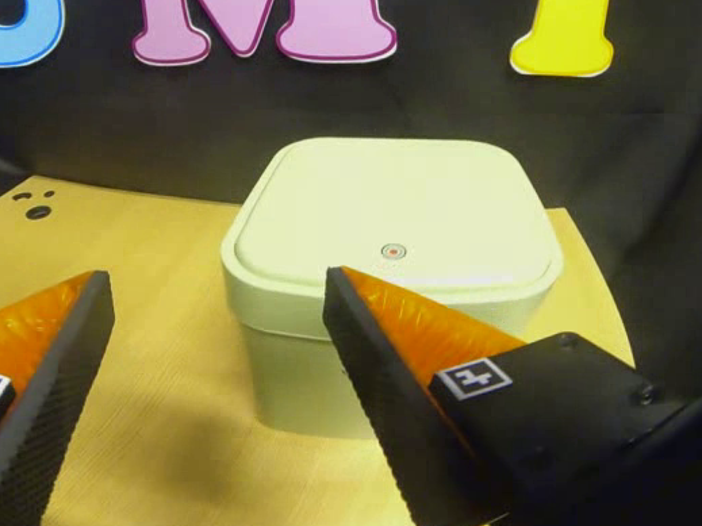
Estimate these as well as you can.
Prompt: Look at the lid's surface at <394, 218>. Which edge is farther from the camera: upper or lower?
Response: the upper edge

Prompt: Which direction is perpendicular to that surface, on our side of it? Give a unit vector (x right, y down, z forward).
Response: (0.04, -0.72, -0.70)

